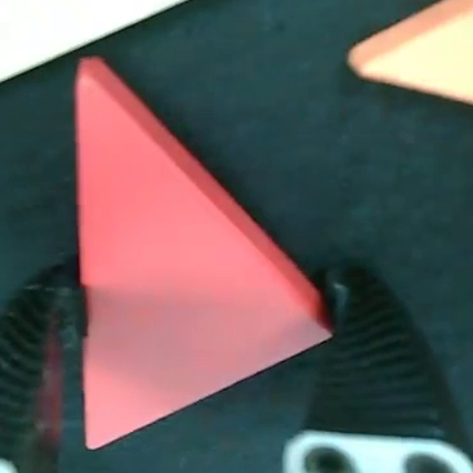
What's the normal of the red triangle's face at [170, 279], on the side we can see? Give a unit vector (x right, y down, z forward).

[-0.03, 0.61, -0.79]

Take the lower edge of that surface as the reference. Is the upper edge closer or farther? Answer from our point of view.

closer

